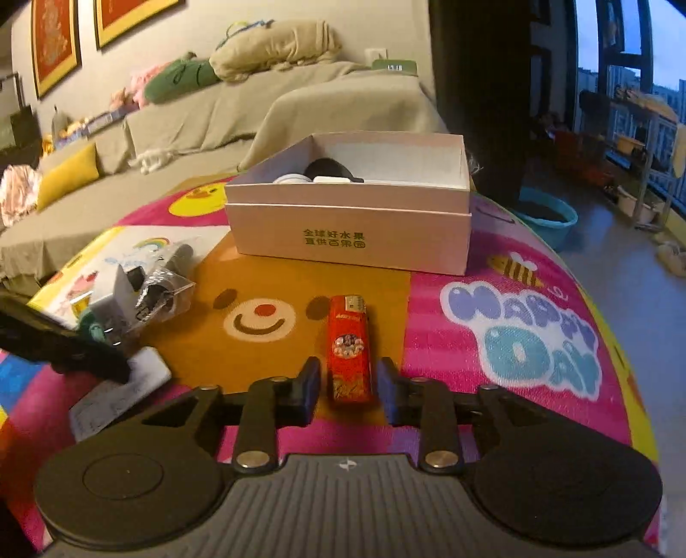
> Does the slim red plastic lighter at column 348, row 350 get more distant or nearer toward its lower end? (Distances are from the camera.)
nearer
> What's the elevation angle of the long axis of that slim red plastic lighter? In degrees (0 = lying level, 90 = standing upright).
4°
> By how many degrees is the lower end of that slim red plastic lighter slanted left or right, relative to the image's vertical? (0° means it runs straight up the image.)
4° right
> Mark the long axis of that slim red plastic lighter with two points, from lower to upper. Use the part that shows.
column 352, row 405 and column 344, row 295
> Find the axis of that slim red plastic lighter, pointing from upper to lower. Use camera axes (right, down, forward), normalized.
(0.04, 0.64, -0.77)
